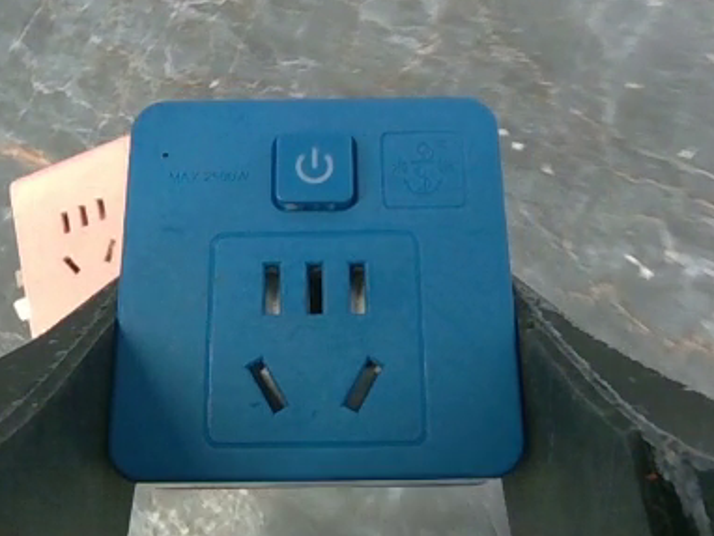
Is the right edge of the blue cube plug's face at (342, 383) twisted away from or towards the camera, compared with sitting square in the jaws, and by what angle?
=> 0 degrees
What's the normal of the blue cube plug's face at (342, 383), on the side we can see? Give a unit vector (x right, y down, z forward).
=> x=0.03, y=-0.24, z=-0.97
